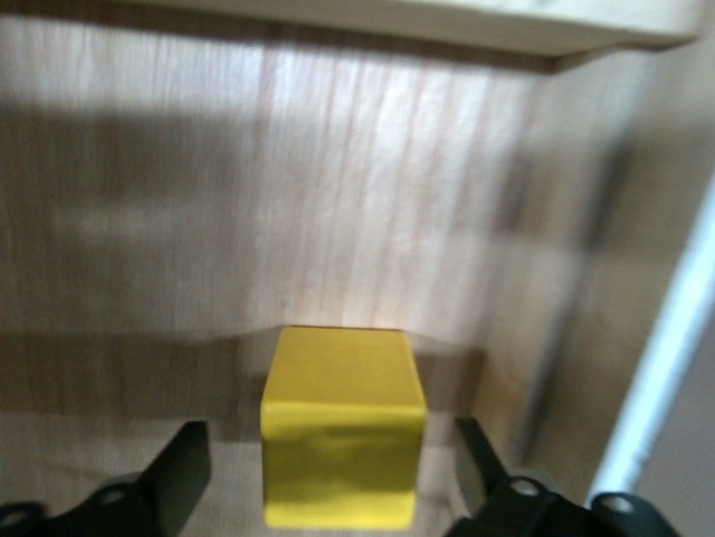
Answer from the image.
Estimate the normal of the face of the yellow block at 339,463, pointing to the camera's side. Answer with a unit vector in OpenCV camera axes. [-0.01, 0.34, -0.94]
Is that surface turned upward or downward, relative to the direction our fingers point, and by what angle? down by 13°
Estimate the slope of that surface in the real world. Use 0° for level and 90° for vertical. 2°
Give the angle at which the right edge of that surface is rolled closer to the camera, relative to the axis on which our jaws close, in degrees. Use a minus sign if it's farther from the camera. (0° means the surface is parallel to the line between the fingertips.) 1
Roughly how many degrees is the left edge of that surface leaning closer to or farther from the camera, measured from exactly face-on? farther by 3°
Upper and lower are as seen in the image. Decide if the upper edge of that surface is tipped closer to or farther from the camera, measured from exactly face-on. closer
